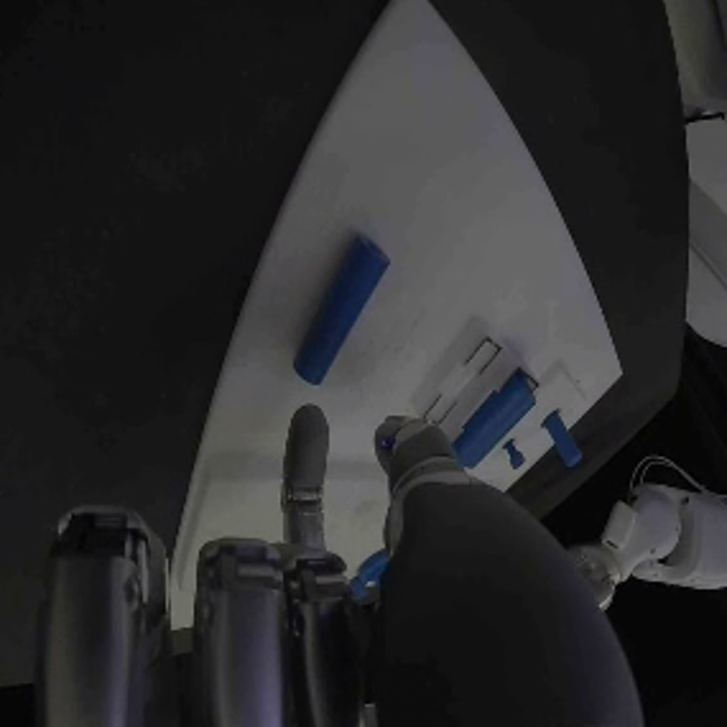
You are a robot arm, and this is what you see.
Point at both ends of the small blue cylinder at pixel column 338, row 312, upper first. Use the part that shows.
column 375, row 245 and column 304, row 379
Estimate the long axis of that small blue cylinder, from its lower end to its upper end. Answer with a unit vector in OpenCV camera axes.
[0.55, -0.74, -0.39]
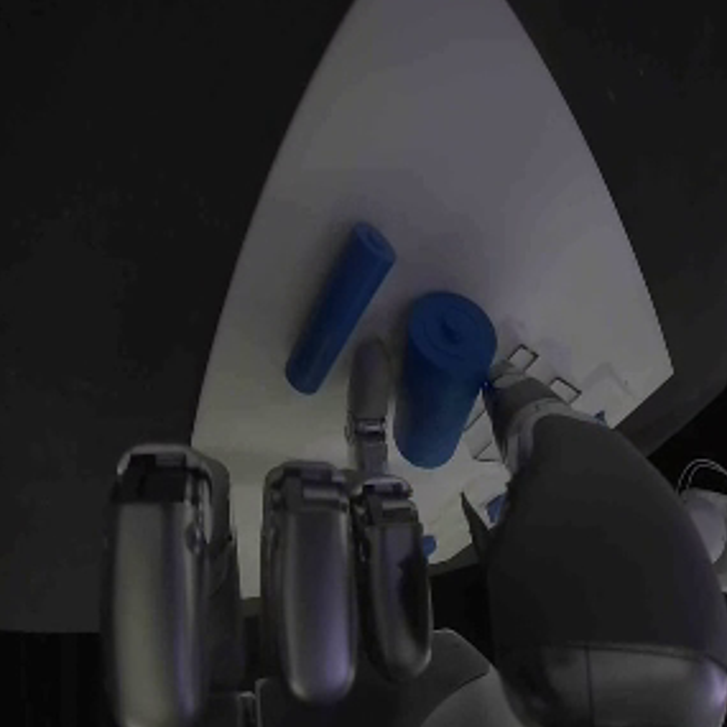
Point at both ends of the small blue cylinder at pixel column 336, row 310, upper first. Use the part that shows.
column 381, row 235 and column 295, row 388
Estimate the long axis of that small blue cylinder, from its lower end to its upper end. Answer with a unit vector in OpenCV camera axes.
[0.53, -0.65, -0.54]
